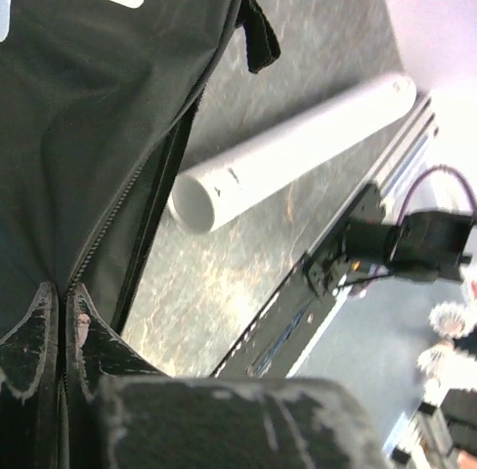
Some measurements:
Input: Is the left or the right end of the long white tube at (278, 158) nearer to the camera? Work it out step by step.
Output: Ends: right (414, 83); left (173, 216)
Axis, left to right (right, down, forward): [0.61, -0.41, 0.68]
Result: The left end
